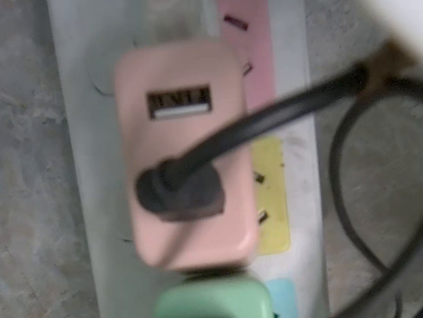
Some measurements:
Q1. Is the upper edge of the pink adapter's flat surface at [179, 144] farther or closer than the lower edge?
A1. Farther.

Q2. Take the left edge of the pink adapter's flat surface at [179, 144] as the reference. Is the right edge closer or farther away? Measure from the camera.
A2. Closer.

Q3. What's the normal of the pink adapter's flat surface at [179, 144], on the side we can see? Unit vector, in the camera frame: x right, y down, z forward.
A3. (-0.09, -0.32, -0.94)

